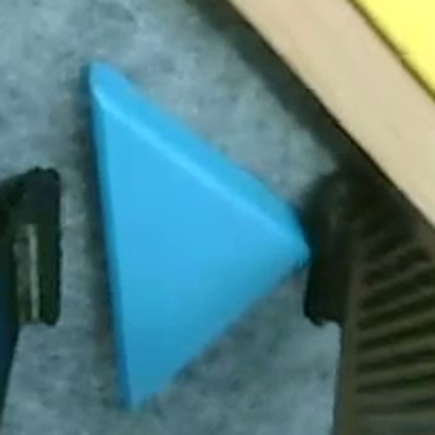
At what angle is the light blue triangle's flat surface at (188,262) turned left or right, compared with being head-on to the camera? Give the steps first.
Normal (right, down, forward): (0.07, 0.54, -0.84)
Result: Right by 3°.
